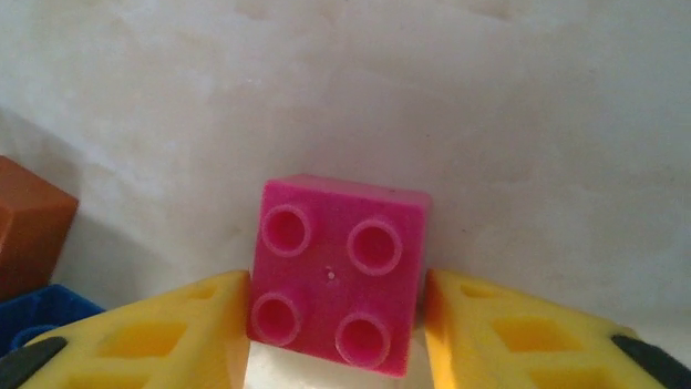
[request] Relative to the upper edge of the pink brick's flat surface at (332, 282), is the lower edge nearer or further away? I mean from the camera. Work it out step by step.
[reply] Normal (right, down, forward): [-0.23, 0.11, -0.97]
Result: further away
